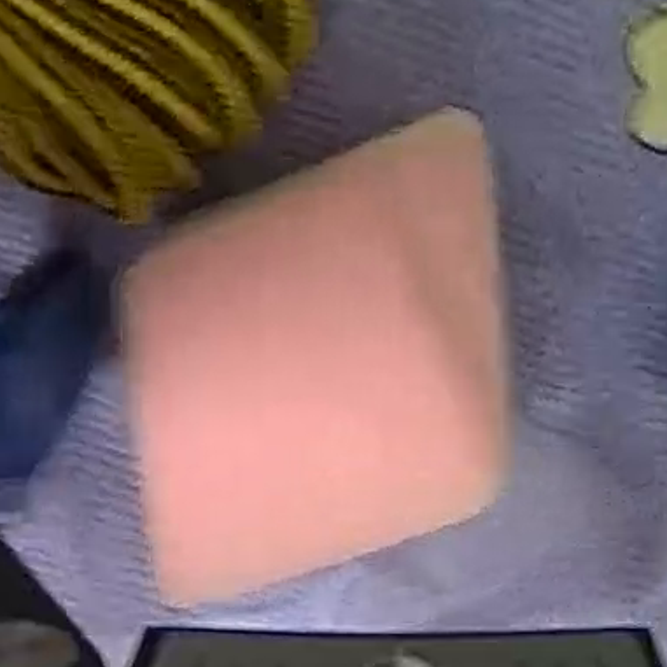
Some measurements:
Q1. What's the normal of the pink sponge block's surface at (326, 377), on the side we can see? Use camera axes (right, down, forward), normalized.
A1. (0.01, 0.27, -0.96)

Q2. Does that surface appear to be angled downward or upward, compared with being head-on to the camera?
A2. down

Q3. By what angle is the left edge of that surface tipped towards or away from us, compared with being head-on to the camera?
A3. 0 deg

